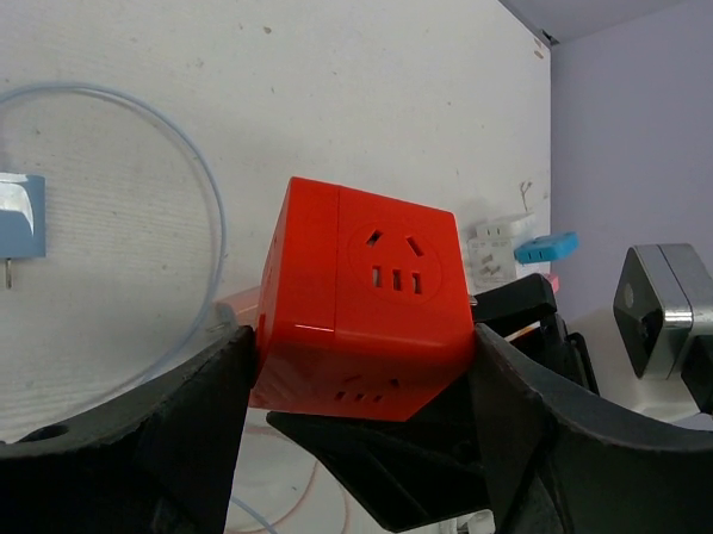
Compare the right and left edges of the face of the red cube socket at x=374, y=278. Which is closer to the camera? Left
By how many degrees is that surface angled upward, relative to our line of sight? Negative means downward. 34
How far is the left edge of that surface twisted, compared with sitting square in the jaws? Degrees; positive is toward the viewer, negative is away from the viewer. 20
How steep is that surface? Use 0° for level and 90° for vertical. 38°
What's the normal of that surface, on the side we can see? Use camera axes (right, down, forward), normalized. [0.31, -0.54, -0.78]
